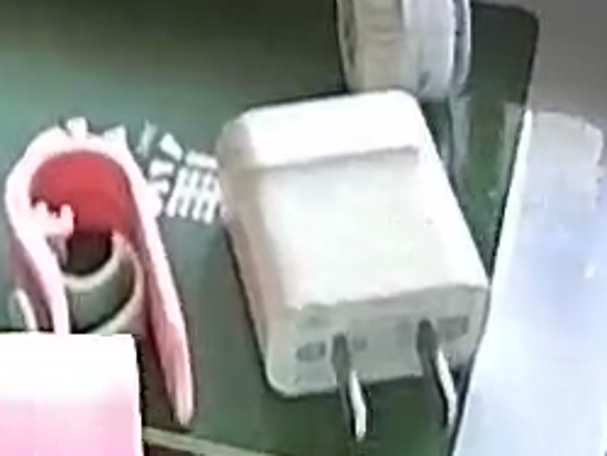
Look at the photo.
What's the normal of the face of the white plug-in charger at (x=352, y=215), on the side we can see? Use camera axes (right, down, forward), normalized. [0.07, -0.64, -0.76]
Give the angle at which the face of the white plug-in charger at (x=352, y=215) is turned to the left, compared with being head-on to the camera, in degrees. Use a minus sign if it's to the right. -7
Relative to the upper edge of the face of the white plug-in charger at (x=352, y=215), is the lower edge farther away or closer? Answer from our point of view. Closer
